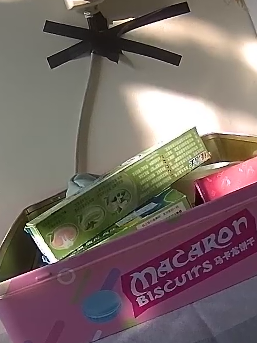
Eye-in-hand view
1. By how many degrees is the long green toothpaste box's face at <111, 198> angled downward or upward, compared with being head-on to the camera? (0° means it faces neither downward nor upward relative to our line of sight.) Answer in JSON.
{"direction": "up", "degrees": 6}
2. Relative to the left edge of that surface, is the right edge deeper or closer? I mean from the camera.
deeper
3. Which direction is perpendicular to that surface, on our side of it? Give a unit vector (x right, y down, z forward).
[0.42, -0.16, -0.89]
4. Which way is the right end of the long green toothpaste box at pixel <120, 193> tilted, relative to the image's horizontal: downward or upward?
up
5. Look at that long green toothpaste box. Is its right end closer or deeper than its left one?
deeper
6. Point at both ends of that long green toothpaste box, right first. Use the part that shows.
<201, 138> and <38, 249>
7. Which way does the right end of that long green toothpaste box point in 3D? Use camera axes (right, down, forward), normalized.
[0.75, -0.50, 0.44]
